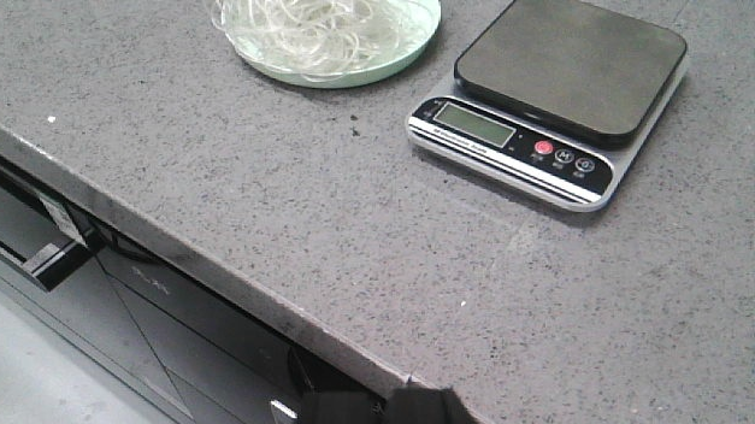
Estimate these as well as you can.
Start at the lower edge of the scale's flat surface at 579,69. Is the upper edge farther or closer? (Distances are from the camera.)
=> farther
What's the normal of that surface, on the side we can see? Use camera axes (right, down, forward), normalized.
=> x=0.00, y=-0.66, z=-0.75
